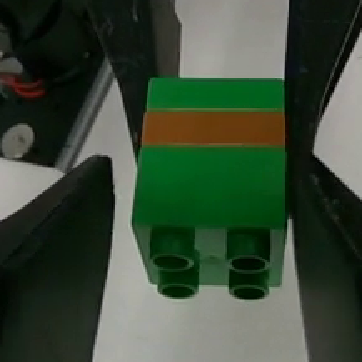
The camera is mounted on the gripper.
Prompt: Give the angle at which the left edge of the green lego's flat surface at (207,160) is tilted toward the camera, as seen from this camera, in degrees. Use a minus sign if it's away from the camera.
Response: -4

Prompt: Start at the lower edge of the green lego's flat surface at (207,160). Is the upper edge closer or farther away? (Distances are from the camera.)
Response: Farther away.

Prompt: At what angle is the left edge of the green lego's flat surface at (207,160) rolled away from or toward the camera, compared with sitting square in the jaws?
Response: 1 degree away.

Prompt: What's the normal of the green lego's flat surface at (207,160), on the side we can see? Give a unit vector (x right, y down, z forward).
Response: (-0.09, -0.51, -0.85)

